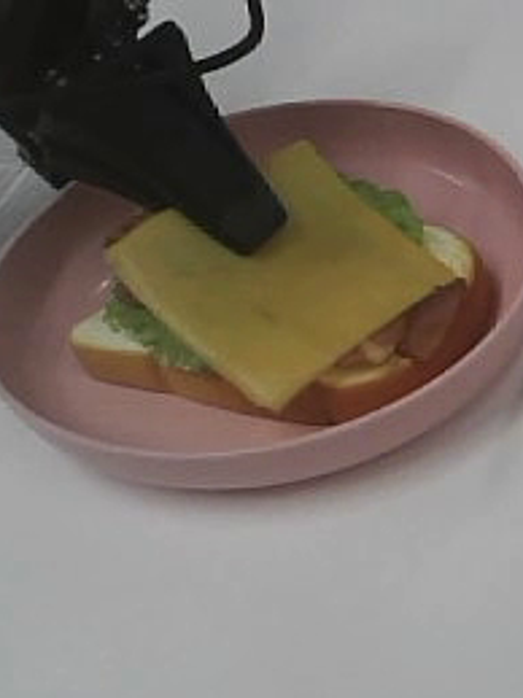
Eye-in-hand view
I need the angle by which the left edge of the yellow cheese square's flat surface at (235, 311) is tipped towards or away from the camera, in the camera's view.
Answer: Away by 3°.
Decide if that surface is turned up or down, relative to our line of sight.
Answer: Up.
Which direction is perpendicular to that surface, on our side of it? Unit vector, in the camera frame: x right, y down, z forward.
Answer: (-0.03, -0.67, -0.74)
